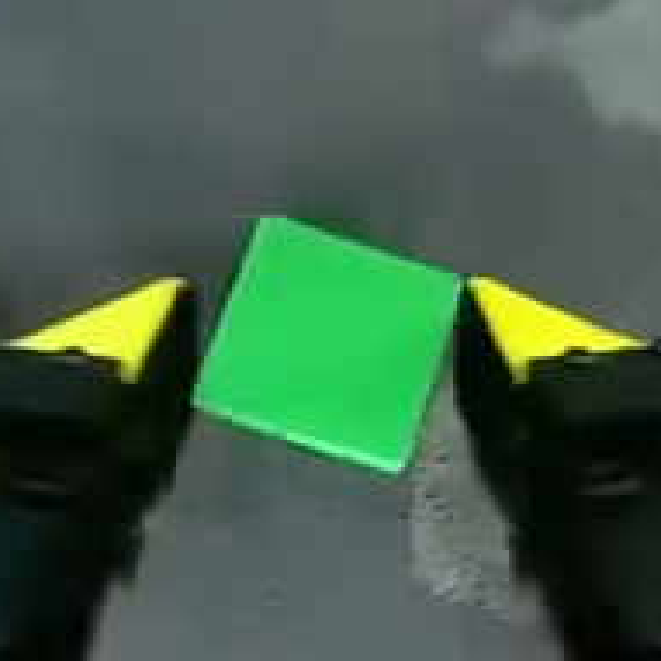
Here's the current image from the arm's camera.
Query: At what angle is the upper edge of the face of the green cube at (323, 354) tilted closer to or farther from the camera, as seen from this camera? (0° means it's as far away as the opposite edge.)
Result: 5 degrees farther from the camera
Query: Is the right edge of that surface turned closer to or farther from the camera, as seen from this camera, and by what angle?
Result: 4 degrees farther from the camera
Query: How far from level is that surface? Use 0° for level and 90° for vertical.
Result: 1 degree
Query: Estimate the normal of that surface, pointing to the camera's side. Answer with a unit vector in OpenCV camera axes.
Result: x=0.07, y=-0.11, z=-0.99
